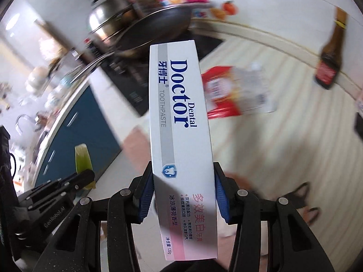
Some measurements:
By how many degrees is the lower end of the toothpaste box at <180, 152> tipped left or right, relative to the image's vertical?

5° right

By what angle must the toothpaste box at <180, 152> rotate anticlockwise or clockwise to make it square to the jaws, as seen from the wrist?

turn it 5° clockwise

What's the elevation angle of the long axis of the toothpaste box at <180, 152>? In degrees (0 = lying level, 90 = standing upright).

14°

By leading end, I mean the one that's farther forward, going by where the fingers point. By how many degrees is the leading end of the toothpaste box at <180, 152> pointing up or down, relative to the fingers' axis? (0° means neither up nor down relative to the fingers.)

62° up

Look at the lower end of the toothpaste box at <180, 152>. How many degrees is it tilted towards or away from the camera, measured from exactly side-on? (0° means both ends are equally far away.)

6° towards

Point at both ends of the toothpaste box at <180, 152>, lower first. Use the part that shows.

<190, 261> and <172, 41>

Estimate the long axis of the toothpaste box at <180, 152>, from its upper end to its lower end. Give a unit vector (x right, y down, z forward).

[0.08, 0.98, -0.17]

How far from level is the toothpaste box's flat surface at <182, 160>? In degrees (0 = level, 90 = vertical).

25°

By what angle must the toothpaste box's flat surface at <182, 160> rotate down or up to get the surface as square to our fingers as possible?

turn it 28° down

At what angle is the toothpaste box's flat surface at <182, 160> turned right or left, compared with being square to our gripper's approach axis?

2° right

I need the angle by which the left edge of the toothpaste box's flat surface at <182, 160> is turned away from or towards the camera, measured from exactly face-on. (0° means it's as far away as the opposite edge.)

1° towards

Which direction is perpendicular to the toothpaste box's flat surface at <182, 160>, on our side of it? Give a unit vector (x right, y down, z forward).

[0.02, -0.17, -0.98]

